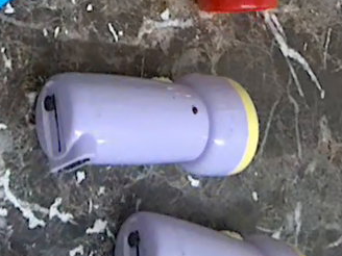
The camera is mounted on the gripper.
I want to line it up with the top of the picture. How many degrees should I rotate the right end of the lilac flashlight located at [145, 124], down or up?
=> Turn it 3 degrees up
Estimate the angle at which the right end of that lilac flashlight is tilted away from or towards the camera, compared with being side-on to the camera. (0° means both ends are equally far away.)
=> 43 degrees away from the camera
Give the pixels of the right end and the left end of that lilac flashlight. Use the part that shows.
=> [258, 129] and [35, 119]
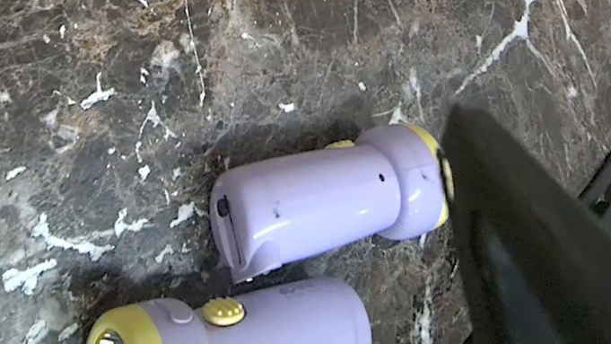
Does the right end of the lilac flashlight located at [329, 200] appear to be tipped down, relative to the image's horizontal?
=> No
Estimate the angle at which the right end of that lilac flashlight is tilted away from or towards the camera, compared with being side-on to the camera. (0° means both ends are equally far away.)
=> 41 degrees away from the camera
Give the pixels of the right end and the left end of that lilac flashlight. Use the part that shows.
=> [447, 169] and [212, 231]
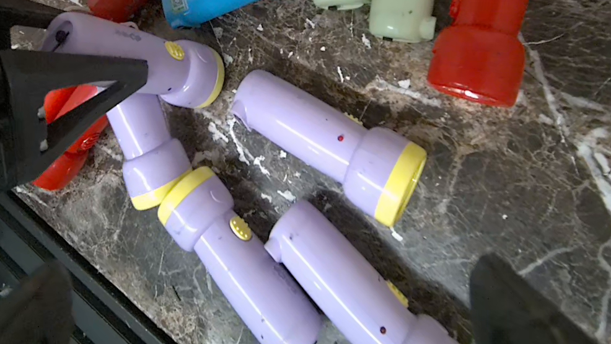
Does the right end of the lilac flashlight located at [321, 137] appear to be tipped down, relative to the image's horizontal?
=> Yes
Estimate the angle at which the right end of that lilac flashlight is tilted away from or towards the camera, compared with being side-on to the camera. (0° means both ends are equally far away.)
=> 21 degrees towards the camera
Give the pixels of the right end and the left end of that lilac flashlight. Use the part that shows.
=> [410, 197] and [240, 84]
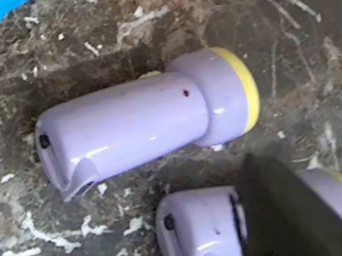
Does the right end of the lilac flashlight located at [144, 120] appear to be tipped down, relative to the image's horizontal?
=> No
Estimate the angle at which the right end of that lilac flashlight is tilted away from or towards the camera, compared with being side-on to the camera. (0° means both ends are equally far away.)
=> 36 degrees away from the camera
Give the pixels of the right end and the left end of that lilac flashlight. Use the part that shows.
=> [253, 78] and [40, 161]
